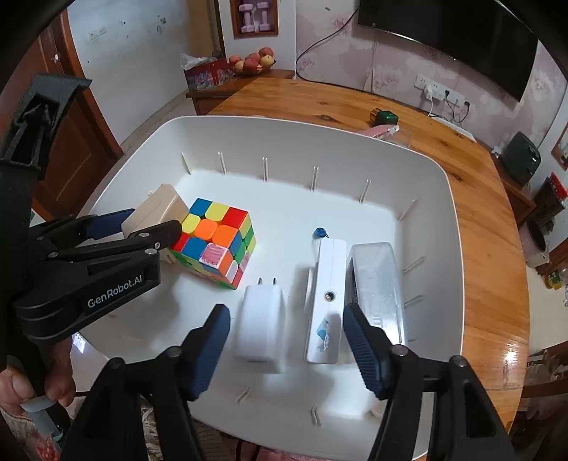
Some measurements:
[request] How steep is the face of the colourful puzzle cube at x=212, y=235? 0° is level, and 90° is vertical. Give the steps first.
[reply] Normal (right, down, forward): (-0.03, -0.53, -0.85)
Up: (-0.02, -0.54, -0.84)
Result: 1 deg
